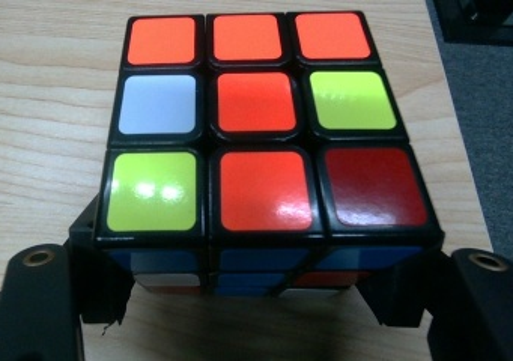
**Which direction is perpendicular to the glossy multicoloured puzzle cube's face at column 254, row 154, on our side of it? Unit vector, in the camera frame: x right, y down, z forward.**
[0.12, -0.40, -0.91]

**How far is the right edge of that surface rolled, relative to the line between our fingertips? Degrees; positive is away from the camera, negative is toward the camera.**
-2

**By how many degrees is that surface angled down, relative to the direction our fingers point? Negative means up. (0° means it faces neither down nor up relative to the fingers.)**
-42

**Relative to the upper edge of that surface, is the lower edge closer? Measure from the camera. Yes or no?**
Yes

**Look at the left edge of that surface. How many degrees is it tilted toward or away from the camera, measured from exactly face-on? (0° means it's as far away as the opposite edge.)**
7 degrees toward the camera

